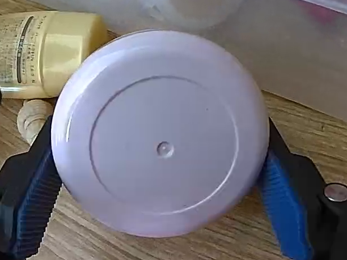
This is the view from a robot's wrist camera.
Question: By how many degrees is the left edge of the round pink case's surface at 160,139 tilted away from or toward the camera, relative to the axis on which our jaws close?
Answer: 5 degrees toward

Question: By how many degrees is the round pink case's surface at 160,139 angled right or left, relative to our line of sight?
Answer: 6 degrees right

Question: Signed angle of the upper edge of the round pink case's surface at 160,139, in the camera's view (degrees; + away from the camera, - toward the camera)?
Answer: -15

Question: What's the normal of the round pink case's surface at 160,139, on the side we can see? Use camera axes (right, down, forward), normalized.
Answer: x=0.14, y=0.23, z=-0.96

